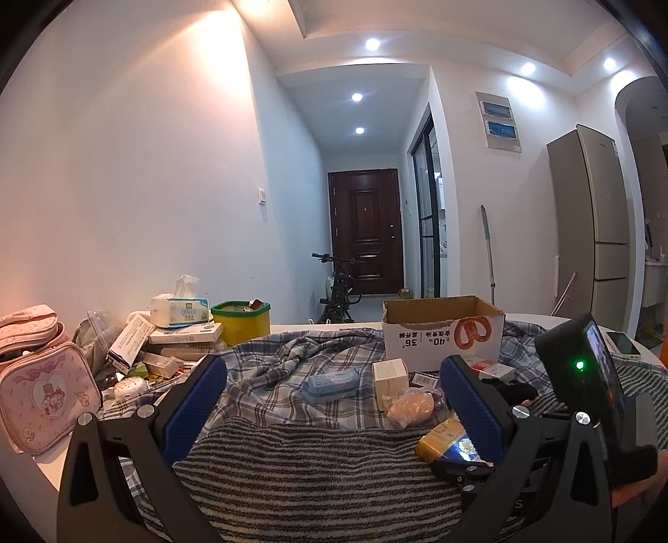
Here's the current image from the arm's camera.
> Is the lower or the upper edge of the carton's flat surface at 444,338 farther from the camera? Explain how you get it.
Normal (right, down, forward): (-0.19, 0.12, -0.97)
Result: The lower edge
